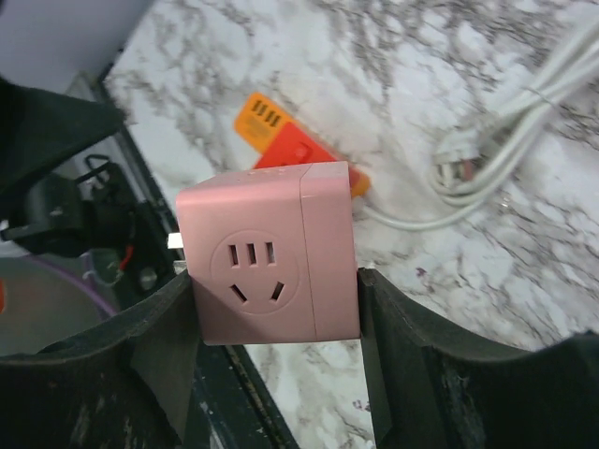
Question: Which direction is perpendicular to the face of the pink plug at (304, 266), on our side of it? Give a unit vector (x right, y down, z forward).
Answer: (-0.13, 0.26, -0.96)

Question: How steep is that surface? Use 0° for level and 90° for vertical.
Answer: 29°

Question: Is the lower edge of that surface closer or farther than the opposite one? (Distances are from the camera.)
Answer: farther

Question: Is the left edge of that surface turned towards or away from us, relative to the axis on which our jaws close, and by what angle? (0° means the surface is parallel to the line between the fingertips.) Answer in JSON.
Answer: {"direction": "away", "degrees": 6}

